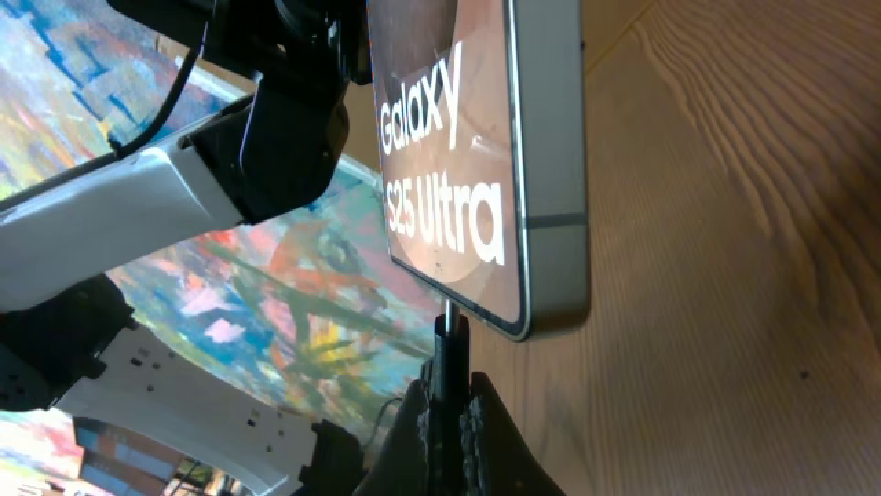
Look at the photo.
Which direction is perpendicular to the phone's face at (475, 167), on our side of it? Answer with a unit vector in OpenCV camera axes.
x=-0.95, y=0.12, z=-0.29
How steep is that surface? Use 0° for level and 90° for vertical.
34°.
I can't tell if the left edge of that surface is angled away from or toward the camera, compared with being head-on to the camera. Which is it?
Away from the camera.
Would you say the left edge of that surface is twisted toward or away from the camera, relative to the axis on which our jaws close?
Away from the camera.
